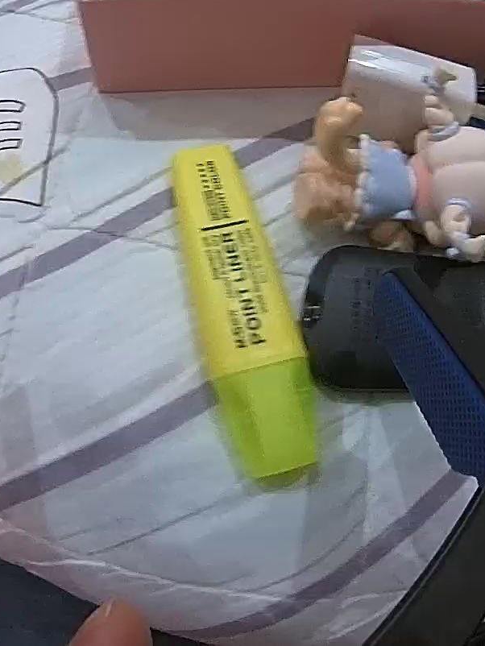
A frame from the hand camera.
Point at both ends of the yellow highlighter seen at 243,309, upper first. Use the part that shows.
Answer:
195,146 and 288,471
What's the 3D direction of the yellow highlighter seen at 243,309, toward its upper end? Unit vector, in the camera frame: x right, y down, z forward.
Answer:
x=-0.27, y=-0.93, z=0.26
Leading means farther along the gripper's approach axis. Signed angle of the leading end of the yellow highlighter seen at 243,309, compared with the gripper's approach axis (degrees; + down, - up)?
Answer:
-35
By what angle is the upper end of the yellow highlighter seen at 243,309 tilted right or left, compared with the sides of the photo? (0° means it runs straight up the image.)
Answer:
16° left
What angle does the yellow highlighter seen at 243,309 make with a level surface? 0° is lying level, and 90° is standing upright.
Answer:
2°
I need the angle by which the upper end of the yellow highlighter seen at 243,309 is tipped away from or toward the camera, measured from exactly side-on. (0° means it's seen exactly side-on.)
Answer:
18° away from the camera
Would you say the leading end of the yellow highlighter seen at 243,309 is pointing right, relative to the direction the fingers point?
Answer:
no
